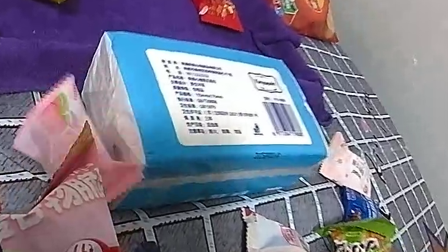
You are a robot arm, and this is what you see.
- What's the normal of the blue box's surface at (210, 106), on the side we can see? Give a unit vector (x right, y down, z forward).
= (0.57, -0.53, -0.63)
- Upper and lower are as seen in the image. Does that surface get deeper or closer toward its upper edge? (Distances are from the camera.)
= Deeper
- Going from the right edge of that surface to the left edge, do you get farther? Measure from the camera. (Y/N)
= N
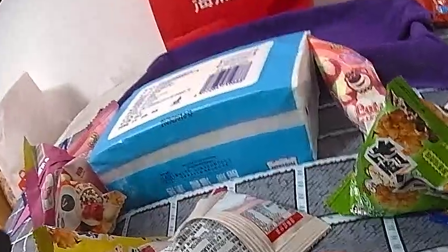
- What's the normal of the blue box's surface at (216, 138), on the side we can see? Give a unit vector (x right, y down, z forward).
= (-0.25, 0.49, -0.83)
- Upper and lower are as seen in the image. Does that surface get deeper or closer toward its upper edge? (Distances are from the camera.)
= Closer
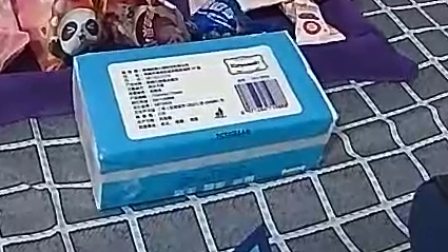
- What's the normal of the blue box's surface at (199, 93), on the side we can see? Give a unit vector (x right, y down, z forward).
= (0.16, -0.63, -0.76)
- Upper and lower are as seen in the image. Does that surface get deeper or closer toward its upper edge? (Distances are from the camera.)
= Deeper
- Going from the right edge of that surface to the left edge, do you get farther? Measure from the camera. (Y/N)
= N
